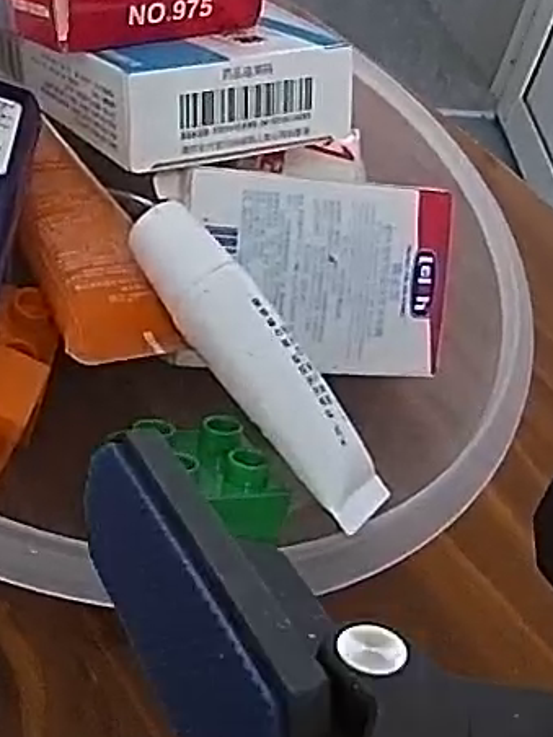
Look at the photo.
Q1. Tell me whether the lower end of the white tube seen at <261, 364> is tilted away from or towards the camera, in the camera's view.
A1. Towards the camera.

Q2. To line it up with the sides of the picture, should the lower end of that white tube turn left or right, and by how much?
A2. Turn it 37 deg left.

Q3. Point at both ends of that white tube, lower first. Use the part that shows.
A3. <373, 517> and <143, 214>

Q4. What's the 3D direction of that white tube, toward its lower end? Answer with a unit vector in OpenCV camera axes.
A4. [0.62, 0.77, -0.13]

